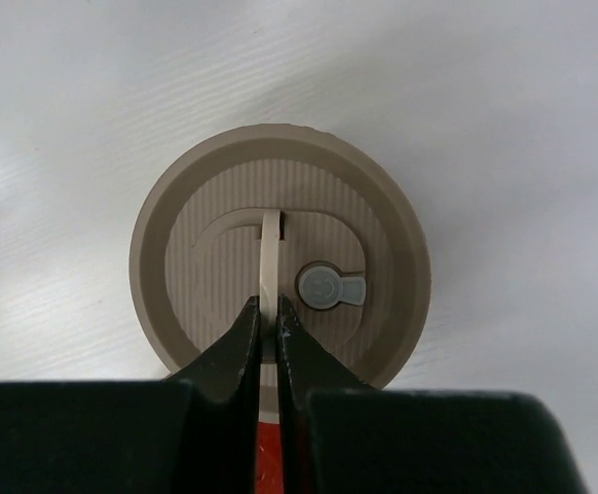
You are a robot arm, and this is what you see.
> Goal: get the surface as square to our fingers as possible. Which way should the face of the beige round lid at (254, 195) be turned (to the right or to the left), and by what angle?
turn it right by 13 deg
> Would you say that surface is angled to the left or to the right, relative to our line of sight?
left
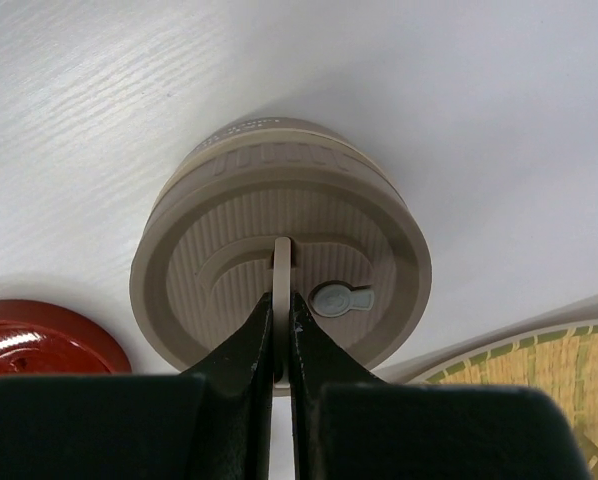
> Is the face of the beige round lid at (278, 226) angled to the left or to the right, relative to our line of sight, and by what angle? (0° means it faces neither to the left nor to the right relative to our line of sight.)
right by 1 deg
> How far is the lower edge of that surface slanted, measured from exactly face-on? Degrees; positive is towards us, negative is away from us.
-29
